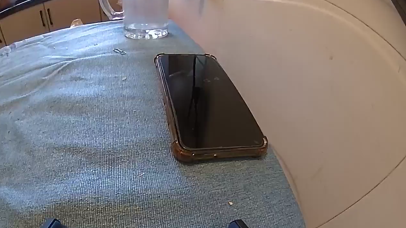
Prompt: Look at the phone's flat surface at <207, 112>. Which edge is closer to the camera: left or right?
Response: the left edge

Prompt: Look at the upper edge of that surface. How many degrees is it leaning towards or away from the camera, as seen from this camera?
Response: away from the camera by 49°

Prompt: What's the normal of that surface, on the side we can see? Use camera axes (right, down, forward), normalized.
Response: x=0.18, y=-0.74, z=-0.65

